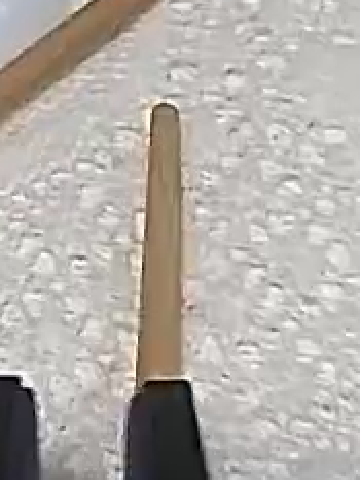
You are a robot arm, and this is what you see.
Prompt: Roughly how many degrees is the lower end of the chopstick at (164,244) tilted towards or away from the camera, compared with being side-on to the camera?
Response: towards by 36°

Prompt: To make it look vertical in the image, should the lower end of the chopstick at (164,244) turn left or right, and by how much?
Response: turn it right by 2°

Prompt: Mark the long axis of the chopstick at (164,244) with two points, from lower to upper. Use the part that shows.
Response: (159,386) and (167,101)

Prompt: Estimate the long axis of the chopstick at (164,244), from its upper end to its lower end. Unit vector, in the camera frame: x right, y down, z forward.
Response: (-0.01, 0.81, -0.59)

